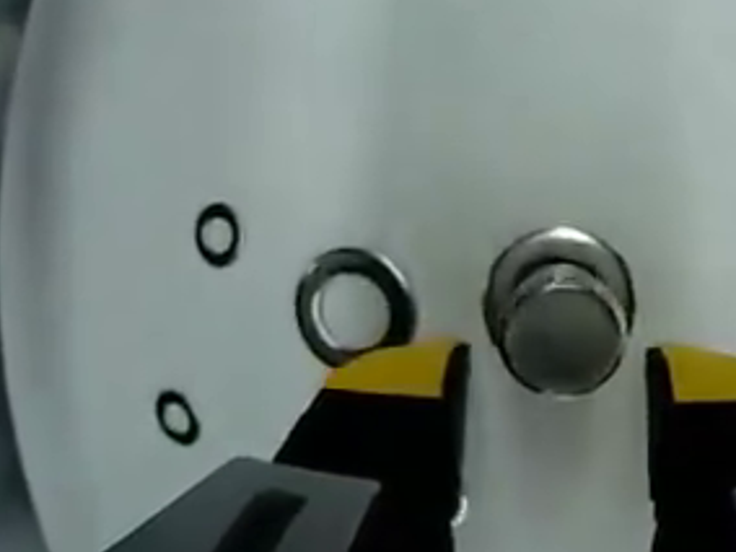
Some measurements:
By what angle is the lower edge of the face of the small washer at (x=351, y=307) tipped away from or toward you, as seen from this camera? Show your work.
Normal (right, down, forward): [-0.34, 0.04, -0.94]
Result: 6° away from me
